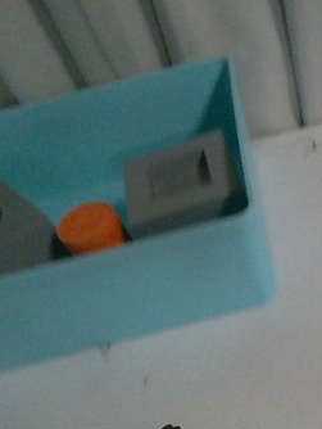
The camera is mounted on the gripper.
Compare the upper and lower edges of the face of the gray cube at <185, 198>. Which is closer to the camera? the lower edge
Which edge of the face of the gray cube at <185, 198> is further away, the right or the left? the left edge
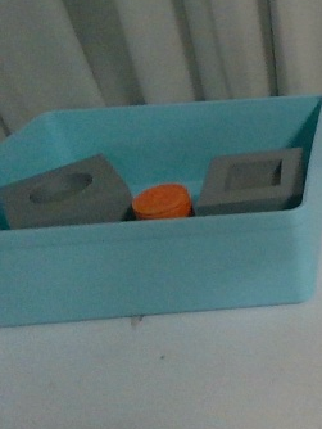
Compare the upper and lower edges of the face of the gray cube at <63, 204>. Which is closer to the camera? the lower edge
